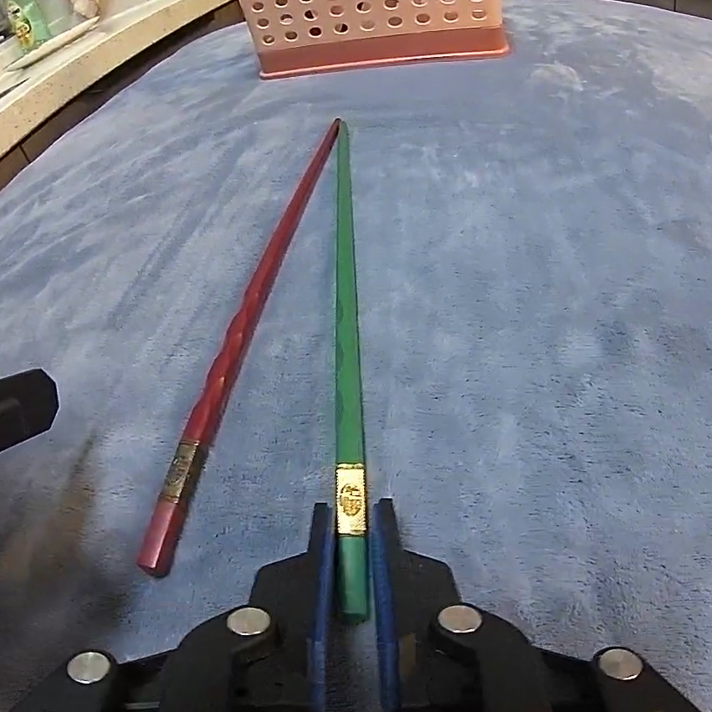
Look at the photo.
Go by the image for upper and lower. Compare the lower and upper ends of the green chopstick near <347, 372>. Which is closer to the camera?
The lower end
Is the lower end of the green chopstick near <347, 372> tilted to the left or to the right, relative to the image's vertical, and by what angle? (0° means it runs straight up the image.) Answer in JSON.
{"direction": "right", "degrees": 1}
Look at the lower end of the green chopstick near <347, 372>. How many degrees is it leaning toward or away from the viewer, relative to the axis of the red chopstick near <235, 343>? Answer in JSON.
{"direction": "toward", "degrees": 4}
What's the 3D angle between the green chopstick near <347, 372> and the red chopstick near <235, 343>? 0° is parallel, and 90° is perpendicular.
13 degrees
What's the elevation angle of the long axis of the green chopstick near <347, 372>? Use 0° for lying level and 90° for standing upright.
0 degrees
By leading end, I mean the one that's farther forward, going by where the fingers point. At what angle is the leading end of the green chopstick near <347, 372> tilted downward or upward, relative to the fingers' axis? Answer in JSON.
{"direction": "up", "degrees": 39}
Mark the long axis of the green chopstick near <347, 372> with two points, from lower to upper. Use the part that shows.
<354, 622> and <342, 123>
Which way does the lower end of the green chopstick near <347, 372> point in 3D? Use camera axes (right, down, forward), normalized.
[0.03, 0.76, -0.65]
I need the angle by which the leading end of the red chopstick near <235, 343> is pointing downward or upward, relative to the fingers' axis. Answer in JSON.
{"direction": "up", "degrees": 41}
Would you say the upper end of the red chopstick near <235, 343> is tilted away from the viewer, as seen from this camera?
Yes
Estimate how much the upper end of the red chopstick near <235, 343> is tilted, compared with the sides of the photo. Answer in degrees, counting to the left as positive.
-23
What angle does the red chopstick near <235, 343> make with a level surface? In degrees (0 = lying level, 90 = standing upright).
0 degrees
